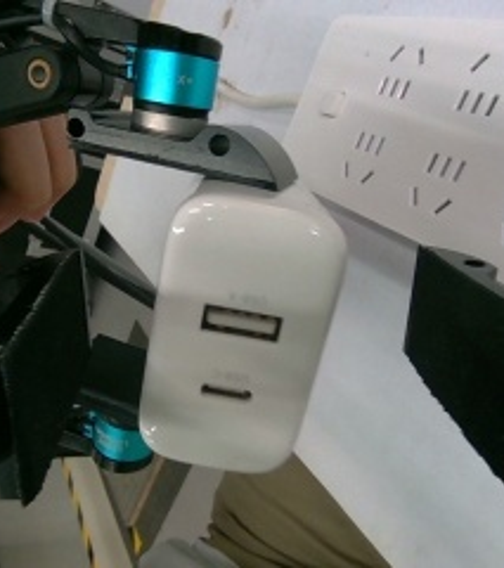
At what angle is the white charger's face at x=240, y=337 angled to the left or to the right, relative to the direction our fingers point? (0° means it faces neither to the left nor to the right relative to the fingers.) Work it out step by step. Normal (right, down, forward): (-0.04, 0.31, -0.95)
Fingers: (-0.10, -0.31, 0.95)
Result: Left by 8°.
